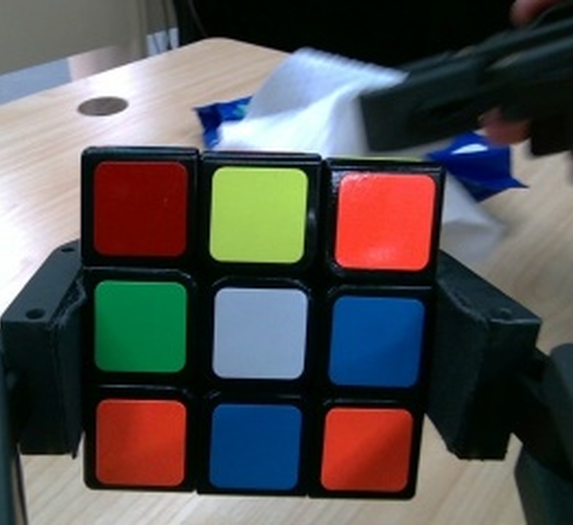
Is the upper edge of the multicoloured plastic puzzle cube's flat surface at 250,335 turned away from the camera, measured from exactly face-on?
no
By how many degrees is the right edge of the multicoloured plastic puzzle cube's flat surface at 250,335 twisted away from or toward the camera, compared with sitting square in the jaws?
toward by 2°
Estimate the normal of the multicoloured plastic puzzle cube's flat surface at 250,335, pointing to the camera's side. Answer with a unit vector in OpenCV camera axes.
[0.15, 0.13, -0.98]
